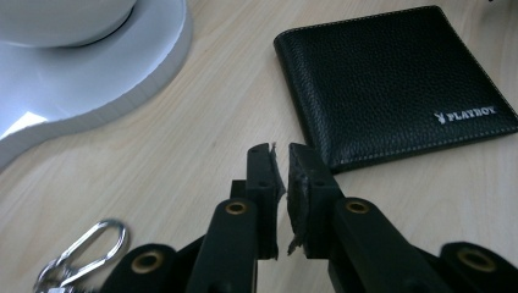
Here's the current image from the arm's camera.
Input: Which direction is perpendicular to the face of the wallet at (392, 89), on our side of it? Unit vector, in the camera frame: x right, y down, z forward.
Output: x=-0.07, y=-0.43, z=-0.90
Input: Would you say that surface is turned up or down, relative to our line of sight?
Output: Up
